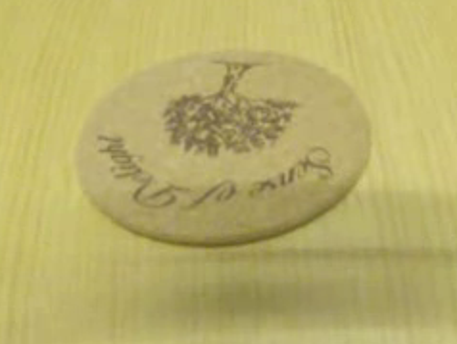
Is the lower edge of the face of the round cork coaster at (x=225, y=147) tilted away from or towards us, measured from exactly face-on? towards
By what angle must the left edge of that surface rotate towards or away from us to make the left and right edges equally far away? turn it towards us by 6 degrees
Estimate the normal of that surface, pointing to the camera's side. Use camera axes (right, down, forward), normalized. [-0.08, -0.62, -0.78]
